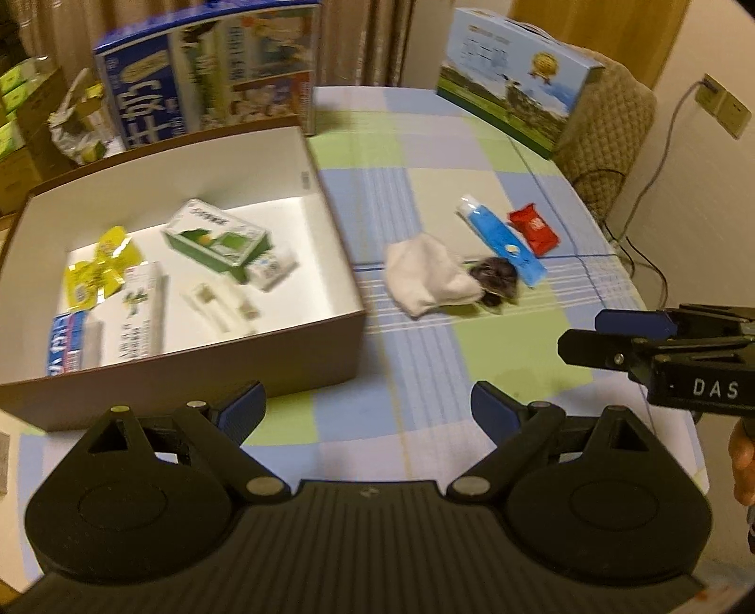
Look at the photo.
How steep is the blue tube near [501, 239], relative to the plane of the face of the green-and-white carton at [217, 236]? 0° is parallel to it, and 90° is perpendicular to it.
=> 10 degrees
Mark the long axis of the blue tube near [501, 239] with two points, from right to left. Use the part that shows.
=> [541, 279] and [460, 200]
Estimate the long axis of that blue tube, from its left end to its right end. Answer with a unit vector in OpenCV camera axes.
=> [0.71, 0.70, -0.08]
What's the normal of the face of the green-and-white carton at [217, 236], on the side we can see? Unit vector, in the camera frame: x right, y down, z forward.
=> [0.13, -0.49, -0.86]
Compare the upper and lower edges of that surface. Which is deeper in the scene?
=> Upper
